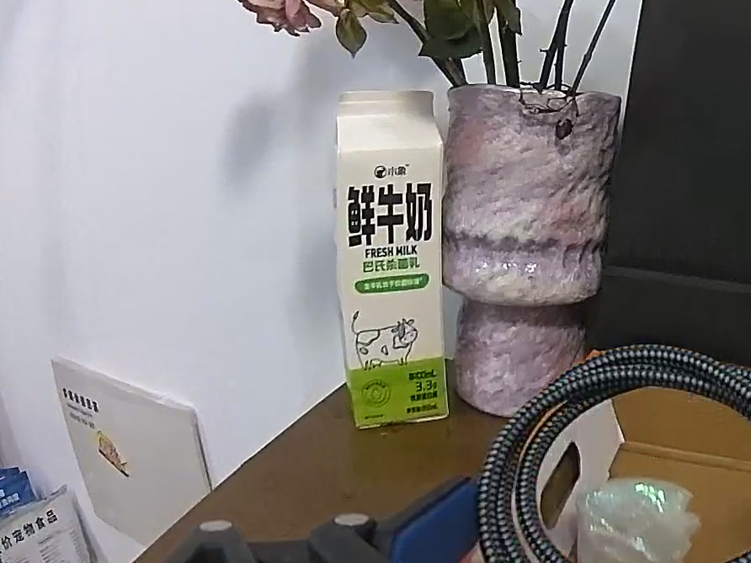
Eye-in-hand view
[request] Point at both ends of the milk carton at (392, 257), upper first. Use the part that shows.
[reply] (393, 91) and (404, 424)
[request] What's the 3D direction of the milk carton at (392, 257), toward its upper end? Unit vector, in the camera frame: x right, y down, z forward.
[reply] x=-0.06, y=-0.97, z=-0.24
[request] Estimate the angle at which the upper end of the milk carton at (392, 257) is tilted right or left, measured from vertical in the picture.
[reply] 2 degrees left
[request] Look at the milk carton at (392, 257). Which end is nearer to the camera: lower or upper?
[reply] upper
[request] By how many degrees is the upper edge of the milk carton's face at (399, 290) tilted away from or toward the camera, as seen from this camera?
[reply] 16 degrees toward
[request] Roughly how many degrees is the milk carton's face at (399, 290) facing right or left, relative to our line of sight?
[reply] 8 degrees right
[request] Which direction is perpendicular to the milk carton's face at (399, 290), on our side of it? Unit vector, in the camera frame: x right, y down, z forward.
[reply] x=0.10, y=0.25, z=-0.96
